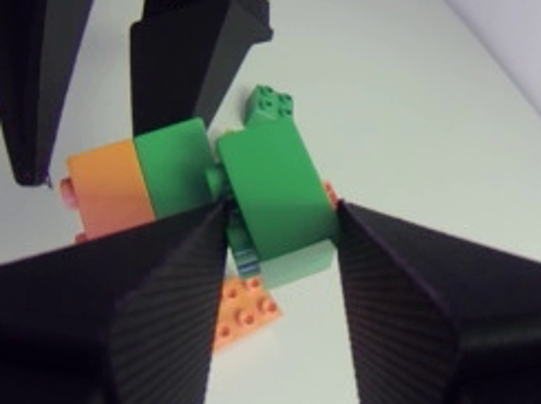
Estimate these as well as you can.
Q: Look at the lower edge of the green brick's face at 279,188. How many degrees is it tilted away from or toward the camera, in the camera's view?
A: 18° toward
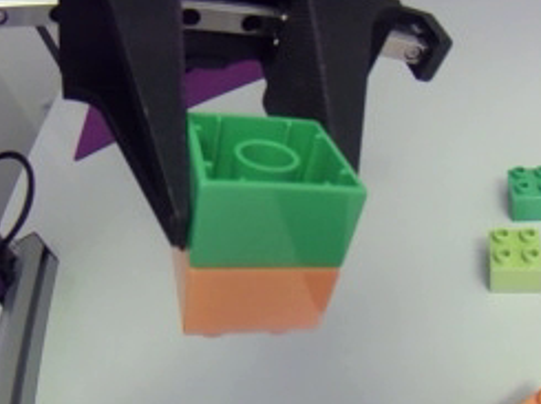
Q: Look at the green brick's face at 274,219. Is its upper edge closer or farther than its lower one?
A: closer
